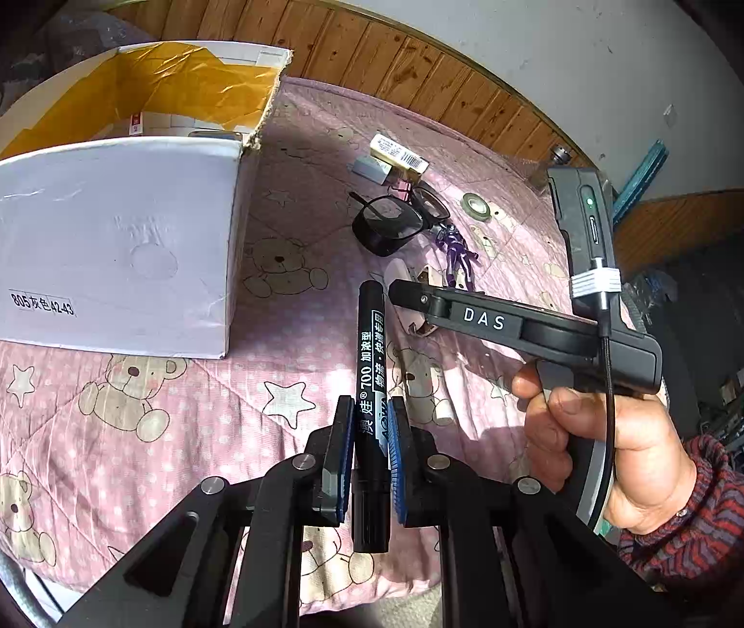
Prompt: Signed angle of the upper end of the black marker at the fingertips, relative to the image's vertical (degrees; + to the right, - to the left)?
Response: 0

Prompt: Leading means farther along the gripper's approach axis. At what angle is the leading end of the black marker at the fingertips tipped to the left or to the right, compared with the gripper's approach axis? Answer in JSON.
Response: {"direction": "none", "degrees": 0}

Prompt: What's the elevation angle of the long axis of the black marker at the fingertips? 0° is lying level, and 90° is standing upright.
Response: 5 degrees

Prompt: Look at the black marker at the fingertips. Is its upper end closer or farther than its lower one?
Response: farther

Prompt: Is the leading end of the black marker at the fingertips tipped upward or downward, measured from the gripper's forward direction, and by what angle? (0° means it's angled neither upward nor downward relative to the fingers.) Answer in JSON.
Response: {"direction": "up", "degrees": 35}

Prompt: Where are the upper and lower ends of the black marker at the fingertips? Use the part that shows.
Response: 370,280 and 372,553

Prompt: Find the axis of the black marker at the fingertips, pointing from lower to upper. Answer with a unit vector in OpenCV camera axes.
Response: (-0.01, -0.74, 0.67)

